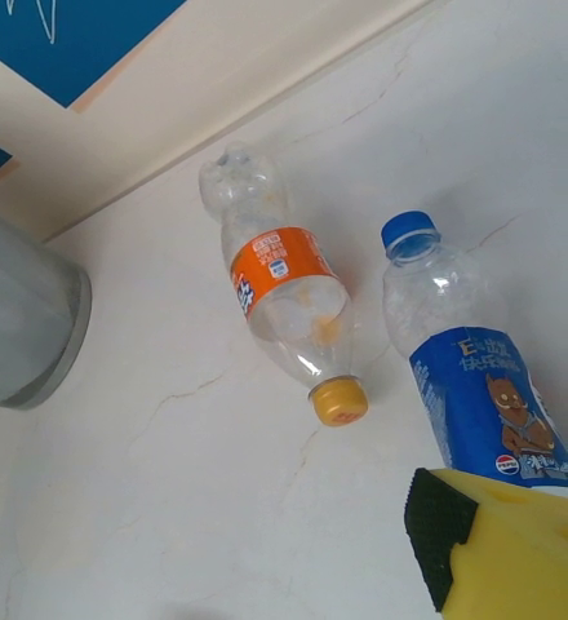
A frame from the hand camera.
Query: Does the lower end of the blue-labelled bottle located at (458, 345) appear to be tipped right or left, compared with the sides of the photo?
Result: right
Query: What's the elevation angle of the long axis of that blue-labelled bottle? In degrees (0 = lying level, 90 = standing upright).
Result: 9°
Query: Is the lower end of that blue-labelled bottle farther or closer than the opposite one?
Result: closer
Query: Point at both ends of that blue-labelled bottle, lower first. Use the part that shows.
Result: (523, 494) and (401, 214)
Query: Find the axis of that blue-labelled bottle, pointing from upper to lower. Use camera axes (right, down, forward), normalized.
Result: (0.11, 0.74, -0.66)
